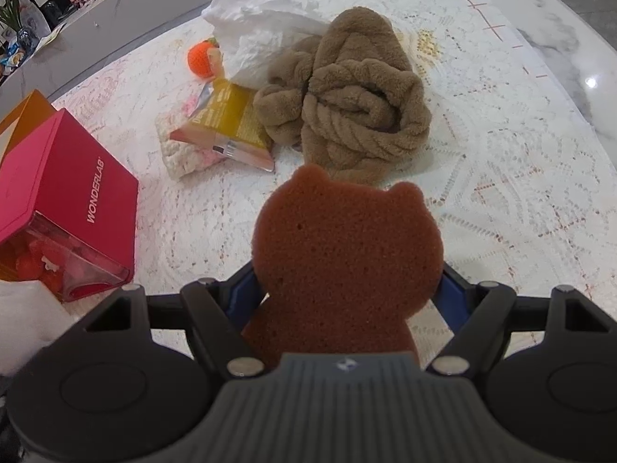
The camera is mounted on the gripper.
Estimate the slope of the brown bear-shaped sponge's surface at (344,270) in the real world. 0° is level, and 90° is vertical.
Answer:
21°
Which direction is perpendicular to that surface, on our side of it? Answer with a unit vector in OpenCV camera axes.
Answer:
x=-0.10, y=-0.10, z=-0.99
